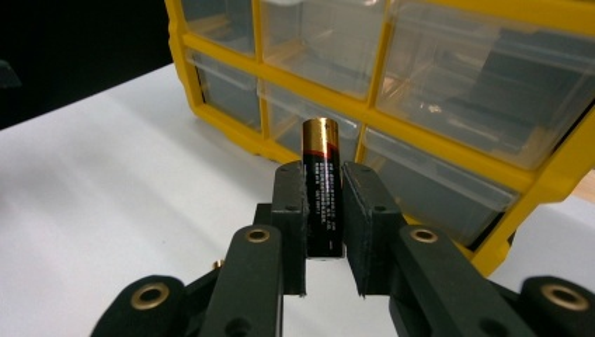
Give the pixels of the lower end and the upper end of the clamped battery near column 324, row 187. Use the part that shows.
column 328, row 257 and column 320, row 118
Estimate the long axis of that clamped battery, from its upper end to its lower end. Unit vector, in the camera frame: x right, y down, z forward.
x=0.03, y=0.94, z=-0.34
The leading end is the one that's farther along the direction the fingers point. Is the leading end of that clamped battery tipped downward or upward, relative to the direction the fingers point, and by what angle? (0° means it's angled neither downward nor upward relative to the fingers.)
upward by 52 degrees
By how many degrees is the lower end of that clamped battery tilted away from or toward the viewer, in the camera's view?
toward the viewer by 17 degrees
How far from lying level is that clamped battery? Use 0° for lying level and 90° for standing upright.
26 degrees
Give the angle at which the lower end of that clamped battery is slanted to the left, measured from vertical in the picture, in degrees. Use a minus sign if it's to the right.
-3
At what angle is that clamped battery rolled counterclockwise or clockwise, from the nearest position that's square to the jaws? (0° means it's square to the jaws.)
counterclockwise by 2 degrees
